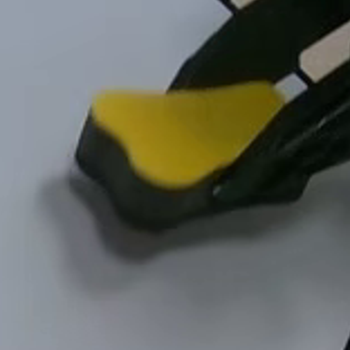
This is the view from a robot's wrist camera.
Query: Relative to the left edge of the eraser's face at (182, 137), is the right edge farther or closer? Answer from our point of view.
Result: Farther.
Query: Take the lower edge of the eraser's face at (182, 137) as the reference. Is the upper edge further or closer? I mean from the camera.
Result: Further.
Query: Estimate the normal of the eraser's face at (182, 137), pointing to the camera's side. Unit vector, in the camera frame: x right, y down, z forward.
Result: (0.36, -0.69, -0.63)
